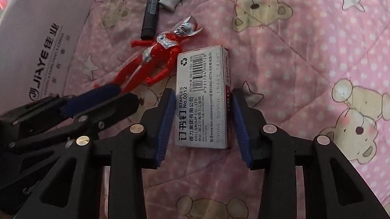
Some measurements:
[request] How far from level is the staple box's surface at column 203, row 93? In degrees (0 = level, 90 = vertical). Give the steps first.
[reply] Normal (right, down, forward): [-0.44, -0.09, -0.89]
Up: [-0.37, -0.08, -0.92]
Result: 4°
